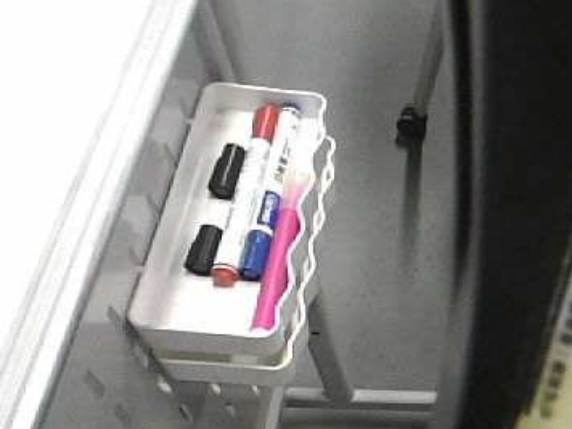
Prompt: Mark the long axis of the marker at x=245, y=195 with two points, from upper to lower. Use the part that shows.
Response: x=271, y=104 and x=220, y=286

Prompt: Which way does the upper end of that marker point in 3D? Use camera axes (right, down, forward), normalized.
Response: [0.20, -0.78, 0.59]

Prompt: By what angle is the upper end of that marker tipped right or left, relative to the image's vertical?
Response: right by 16°

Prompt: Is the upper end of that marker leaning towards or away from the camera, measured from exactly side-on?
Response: away

